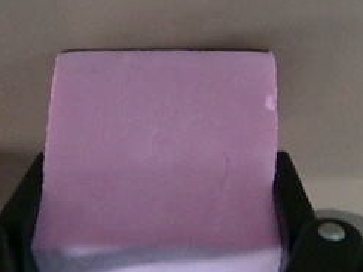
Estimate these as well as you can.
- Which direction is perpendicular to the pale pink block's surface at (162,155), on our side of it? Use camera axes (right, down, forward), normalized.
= x=-0.02, y=-0.36, z=-0.93
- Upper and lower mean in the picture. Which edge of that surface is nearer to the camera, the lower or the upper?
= Lower
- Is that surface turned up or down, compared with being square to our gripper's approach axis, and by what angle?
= Up by 44 degrees
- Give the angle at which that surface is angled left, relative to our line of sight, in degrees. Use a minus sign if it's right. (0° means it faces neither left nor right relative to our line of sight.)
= 3
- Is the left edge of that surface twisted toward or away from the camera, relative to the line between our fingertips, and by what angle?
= Toward by 1 degree
